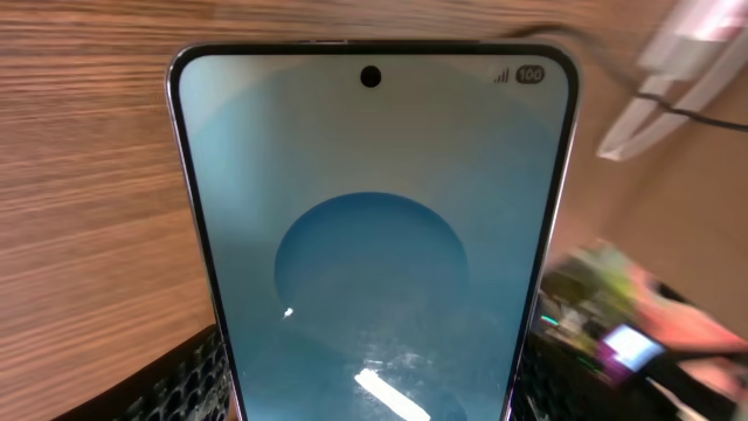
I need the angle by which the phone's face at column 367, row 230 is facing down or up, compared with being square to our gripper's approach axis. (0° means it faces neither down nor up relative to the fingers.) up by 3°
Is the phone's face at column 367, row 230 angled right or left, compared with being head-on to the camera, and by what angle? left by 2°
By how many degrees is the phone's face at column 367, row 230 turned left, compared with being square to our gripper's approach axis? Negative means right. 0
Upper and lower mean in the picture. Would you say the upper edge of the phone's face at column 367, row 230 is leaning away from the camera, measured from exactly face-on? no
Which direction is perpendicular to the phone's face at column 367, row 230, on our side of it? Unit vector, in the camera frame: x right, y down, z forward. (-0.01, 0.39, -0.92)
